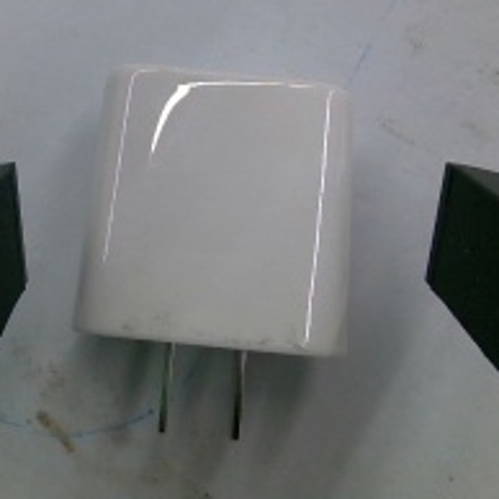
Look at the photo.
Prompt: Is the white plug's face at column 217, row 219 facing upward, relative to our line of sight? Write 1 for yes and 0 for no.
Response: 1

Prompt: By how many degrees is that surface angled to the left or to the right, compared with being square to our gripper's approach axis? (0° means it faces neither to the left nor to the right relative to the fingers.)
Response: right by 1°

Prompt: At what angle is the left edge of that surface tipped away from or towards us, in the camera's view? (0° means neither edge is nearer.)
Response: towards by 5°

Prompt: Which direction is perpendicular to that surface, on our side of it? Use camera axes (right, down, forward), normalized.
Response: [0.15, -0.13, -0.98]

